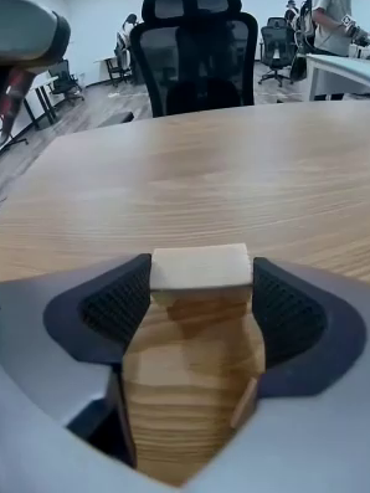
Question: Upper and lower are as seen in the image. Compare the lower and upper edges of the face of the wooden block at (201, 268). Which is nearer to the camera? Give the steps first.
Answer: Normal (right, down, forward): x=-0.15, y=-0.50, z=-0.85
Result: The lower edge

